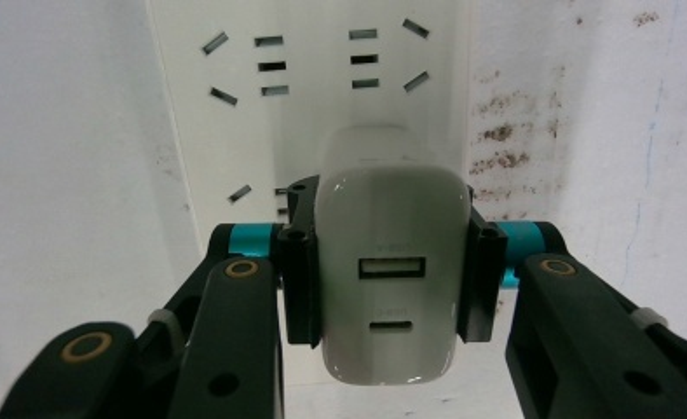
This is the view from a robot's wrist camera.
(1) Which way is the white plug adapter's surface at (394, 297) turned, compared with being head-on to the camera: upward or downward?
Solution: Down
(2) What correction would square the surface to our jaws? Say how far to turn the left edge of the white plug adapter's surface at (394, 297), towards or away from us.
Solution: Turn it away from us by 1°
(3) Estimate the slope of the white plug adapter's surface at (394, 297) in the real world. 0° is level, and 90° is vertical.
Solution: 2°
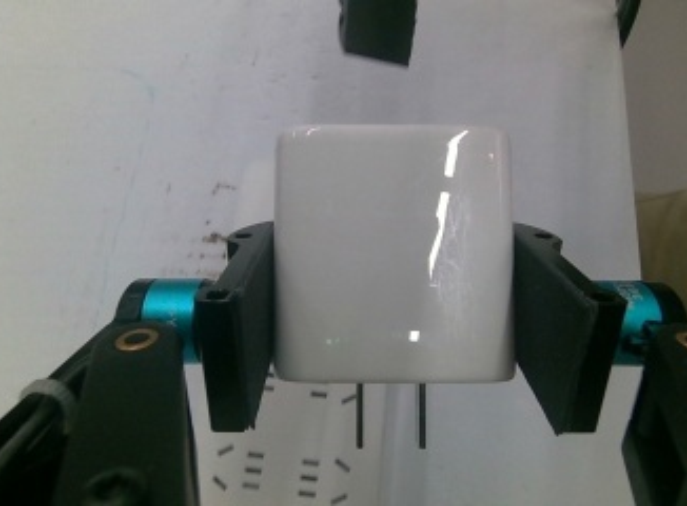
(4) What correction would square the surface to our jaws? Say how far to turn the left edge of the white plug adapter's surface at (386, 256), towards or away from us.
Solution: Turn it towards us by 1°
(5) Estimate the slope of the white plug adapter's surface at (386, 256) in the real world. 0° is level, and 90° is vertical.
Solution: 15°
